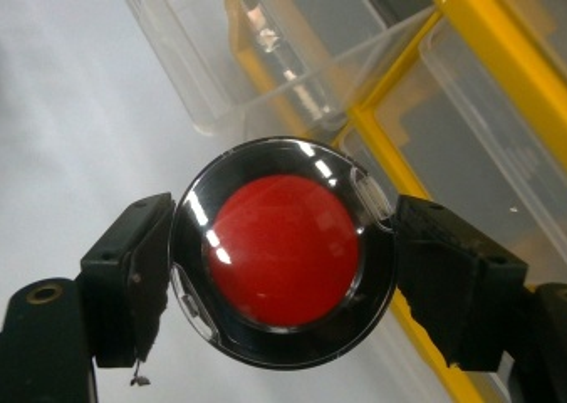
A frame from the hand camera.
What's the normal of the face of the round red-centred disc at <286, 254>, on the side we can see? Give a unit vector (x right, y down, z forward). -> x=0.10, y=-0.08, z=-0.99
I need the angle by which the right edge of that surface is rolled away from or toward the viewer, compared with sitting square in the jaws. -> Toward by 1 deg
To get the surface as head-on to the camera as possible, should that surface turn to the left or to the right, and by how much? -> Turn it left by 6 deg
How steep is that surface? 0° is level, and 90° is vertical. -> 8 deg
